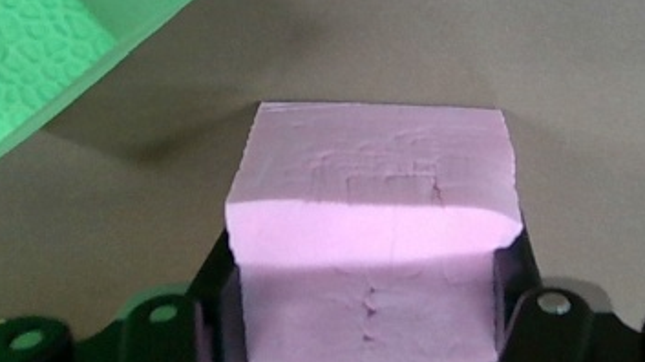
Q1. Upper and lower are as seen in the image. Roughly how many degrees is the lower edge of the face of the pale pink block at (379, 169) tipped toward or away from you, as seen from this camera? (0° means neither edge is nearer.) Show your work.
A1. Normal (right, down, forward): x=0.00, y=-0.91, z=-0.41
Result: 67° toward

